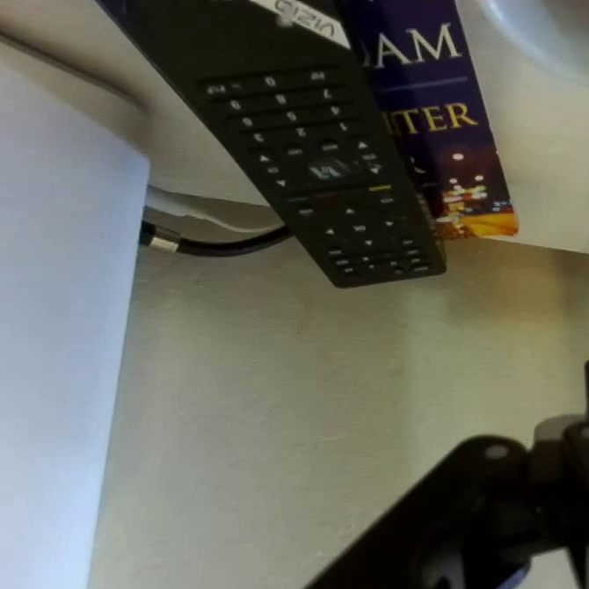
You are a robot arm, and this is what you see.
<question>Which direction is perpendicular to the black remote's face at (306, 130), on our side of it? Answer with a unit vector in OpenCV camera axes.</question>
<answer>[-0.04, 0.89, -0.46]</answer>
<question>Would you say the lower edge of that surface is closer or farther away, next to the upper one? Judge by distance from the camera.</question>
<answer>farther away</answer>
